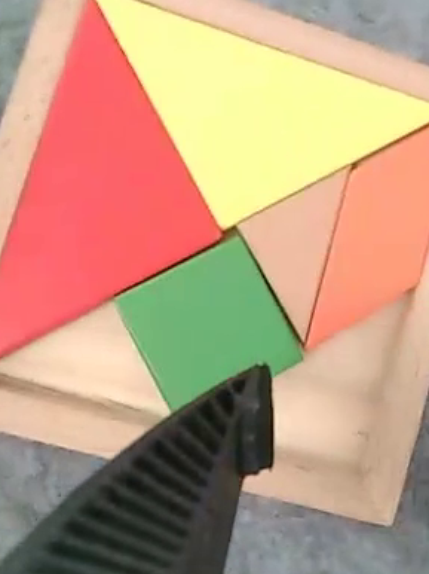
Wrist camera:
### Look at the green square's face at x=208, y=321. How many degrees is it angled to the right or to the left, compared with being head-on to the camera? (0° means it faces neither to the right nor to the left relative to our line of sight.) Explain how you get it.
Normal (right, down, forward): x=-0.04, y=-0.10, z=-0.99
Result: 3° left.

